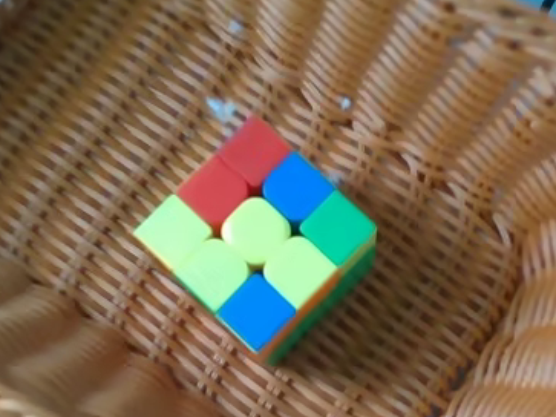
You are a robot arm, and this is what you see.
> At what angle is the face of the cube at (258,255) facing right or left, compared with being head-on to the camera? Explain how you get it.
Normal (right, down, forward): x=-0.03, y=-0.28, z=-0.96
Result: left by 3 degrees
